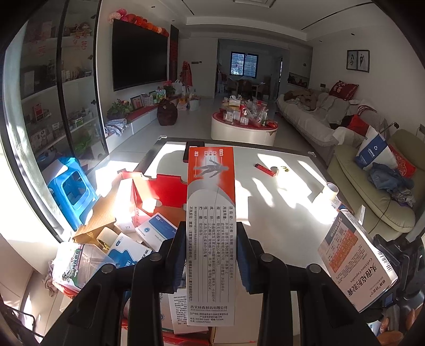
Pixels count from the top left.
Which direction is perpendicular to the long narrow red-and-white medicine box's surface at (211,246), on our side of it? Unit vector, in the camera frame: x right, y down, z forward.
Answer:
x=0.00, y=-0.41, z=-0.91
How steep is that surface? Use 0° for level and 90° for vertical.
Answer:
31 deg.
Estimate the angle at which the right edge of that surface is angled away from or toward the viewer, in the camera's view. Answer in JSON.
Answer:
{"direction": "none", "degrees": 0}
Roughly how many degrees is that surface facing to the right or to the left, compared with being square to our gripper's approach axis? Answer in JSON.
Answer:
{"direction": "left", "degrees": 2}
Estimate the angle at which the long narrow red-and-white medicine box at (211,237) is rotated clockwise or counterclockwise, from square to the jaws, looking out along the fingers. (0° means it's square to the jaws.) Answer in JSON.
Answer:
{"direction": "CW", "degrees": 1}
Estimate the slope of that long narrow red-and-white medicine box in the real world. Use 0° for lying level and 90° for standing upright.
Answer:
30 deg.
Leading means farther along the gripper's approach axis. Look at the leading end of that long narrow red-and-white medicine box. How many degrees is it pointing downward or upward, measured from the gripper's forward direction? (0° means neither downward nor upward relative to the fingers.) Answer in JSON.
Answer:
{"direction": "up", "degrees": 54}
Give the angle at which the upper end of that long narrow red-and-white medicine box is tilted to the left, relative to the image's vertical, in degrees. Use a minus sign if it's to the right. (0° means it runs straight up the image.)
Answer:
-1
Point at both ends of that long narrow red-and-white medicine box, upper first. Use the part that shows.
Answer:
(212,146) and (210,326)
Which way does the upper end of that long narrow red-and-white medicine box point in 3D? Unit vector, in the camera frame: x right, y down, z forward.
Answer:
x=0.01, y=-0.91, z=0.42
